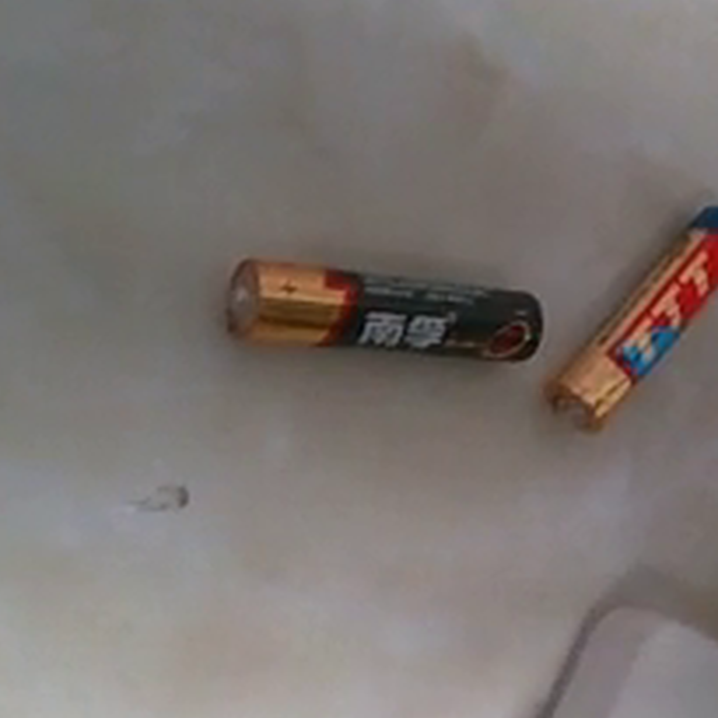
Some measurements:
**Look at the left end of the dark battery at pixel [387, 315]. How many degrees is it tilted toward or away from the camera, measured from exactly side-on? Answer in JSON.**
{"direction": "toward", "degrees": 29}

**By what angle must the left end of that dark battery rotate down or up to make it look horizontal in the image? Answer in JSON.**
{"turn": "down", "degrees": 6}

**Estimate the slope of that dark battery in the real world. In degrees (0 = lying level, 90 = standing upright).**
1 deg

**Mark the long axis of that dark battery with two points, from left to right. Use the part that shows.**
[228, 297] and [541, 332]

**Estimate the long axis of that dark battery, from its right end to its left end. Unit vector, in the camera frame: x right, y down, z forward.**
x=-0.89, y=-0.07, z=-0.46

